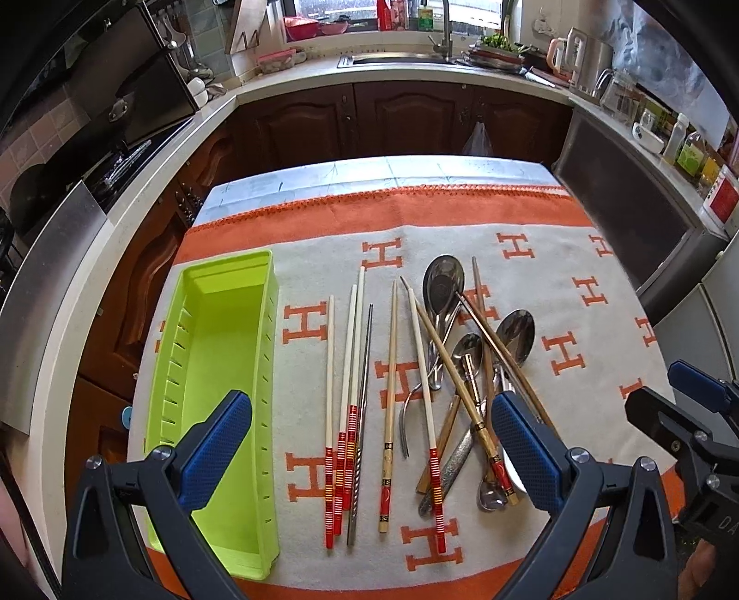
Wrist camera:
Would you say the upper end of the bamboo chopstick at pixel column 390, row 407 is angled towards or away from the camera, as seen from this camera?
Away
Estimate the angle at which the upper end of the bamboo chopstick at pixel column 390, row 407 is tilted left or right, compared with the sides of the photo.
3 deg right
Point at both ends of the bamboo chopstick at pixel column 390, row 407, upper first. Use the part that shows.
column 395, row 279 and column 382, row 532
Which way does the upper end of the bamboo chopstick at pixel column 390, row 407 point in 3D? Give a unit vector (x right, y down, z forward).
[0.07, -0.82, 0.57]
